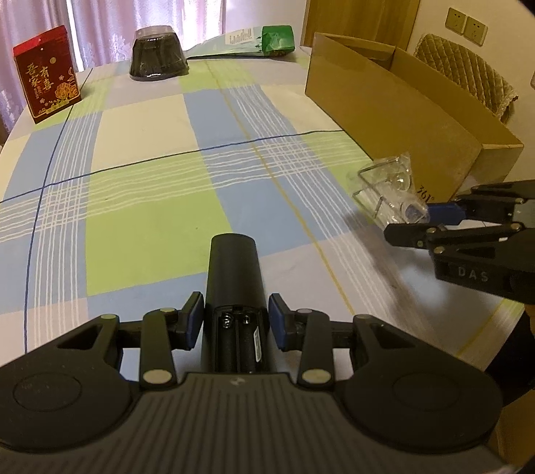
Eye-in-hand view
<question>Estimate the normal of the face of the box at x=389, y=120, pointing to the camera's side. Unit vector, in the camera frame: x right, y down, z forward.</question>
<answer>x=-0.92, y=0.26, z=-0.29</answer>
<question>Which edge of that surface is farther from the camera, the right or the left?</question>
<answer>Left</answer>
